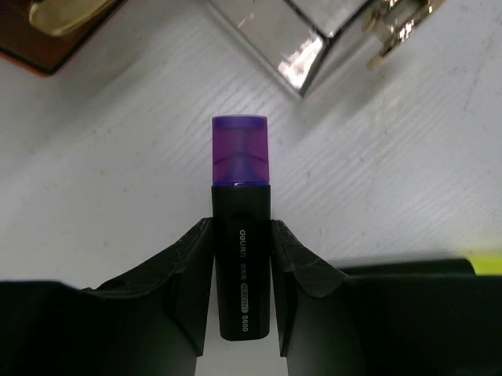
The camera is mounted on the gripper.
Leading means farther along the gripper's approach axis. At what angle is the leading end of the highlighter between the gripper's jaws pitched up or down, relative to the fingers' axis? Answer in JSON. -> {"direction": "up", "degrees": 38}
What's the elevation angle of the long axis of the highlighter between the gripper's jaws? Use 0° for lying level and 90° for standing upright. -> 3°
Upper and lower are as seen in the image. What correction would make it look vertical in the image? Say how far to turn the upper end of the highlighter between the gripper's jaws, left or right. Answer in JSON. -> {"turn": "left", "degrees": 1}
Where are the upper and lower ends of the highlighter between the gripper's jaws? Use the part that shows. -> (242, 115) and (240, 340)
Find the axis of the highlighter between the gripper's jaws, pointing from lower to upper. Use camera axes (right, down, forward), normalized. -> [0.01, -1.00, 0.04]
